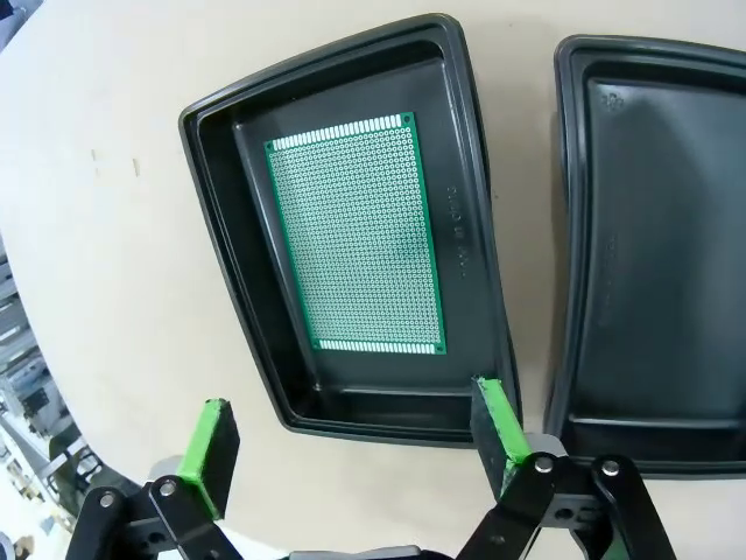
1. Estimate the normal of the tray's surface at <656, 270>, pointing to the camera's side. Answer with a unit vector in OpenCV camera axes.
x=-0.37, y=0.37, z=-0.86
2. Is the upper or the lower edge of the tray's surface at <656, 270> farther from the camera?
lower
